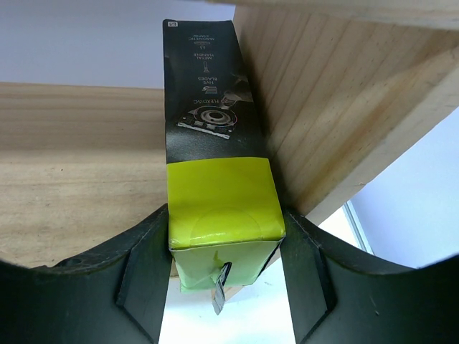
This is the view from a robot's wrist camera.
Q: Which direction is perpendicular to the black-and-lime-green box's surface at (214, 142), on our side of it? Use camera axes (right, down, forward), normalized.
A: [0.09, -0.52, -0.85]
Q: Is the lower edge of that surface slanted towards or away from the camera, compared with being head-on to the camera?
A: towards the camera
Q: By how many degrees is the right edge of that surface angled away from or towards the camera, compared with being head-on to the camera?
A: away from the camera by 3°
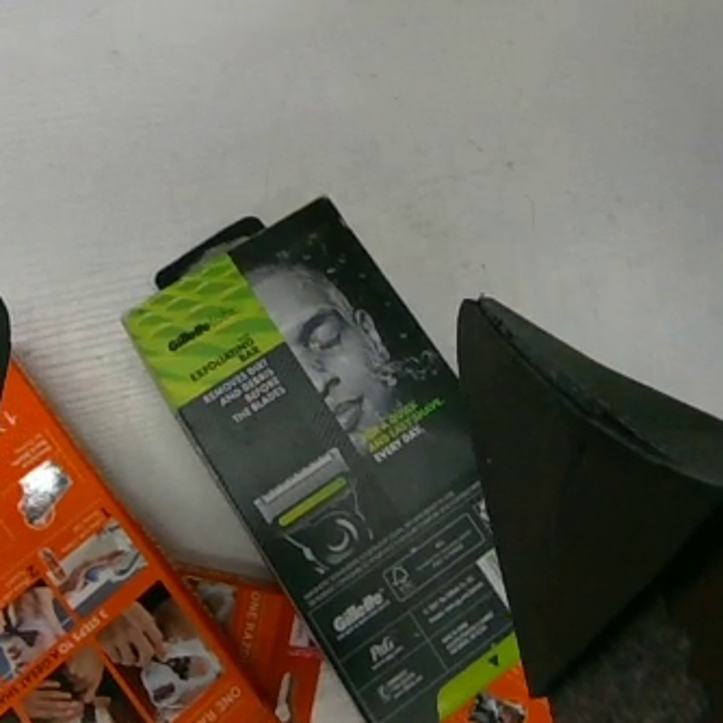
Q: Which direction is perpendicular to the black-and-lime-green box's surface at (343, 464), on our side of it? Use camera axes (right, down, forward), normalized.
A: [0.12, -0.20, -0.97]
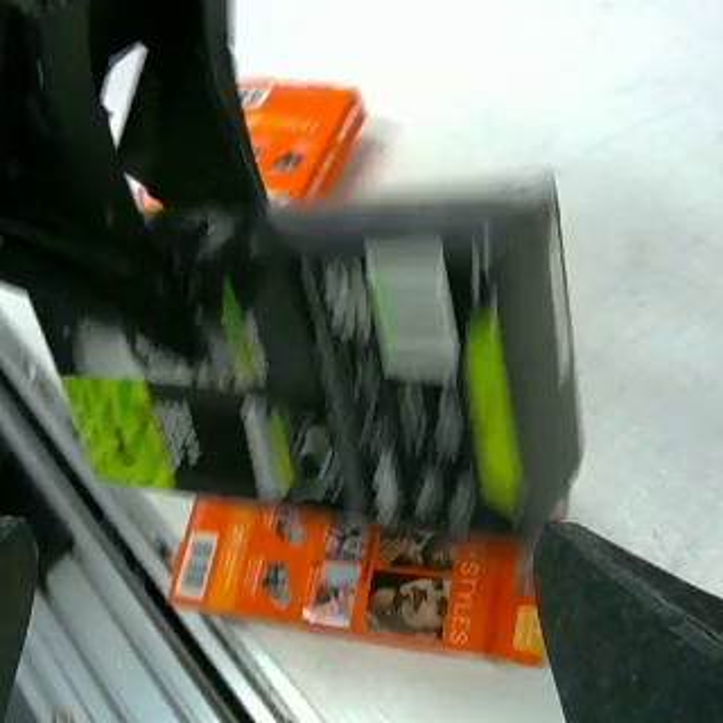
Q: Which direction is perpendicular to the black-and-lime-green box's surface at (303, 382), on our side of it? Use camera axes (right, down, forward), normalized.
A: [-0.39, 0.52, -0.76]
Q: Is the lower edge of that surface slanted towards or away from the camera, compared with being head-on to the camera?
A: away from the camera
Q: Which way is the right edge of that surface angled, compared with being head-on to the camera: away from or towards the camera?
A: towards the camera
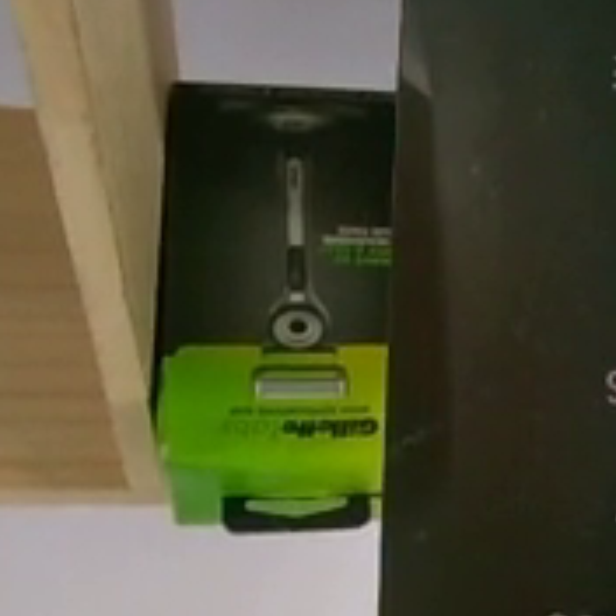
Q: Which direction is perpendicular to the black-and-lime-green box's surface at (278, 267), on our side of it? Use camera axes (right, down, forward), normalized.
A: [-0.08, -0.56, -0.82]
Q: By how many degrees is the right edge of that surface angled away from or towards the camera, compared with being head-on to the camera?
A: towards the camera by 7°
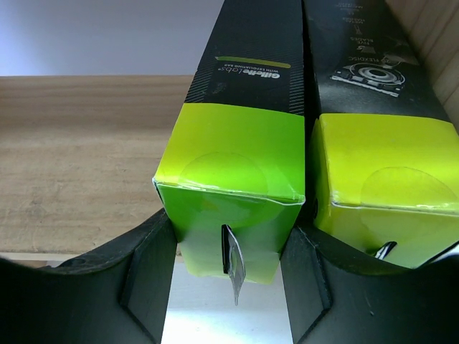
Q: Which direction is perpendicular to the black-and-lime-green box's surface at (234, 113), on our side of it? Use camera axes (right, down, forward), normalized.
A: [0.00, -0.61, -0.79]
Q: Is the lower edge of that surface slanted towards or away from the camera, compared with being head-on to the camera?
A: towards the camera
